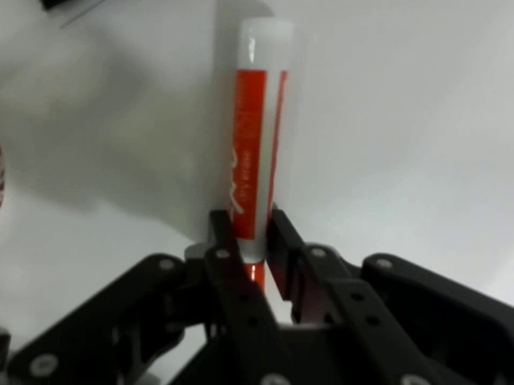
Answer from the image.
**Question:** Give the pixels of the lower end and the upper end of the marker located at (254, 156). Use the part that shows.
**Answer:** (245, 286) and (264, 18)

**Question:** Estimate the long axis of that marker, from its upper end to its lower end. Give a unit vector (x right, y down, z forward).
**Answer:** x=-0.07, y=0.95, z=0.30

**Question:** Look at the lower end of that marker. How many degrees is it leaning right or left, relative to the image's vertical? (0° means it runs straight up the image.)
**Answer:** 4 deg left

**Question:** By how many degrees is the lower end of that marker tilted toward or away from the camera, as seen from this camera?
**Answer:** 14 deg away from the camera

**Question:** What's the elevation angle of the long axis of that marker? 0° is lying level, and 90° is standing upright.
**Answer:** 1 deg

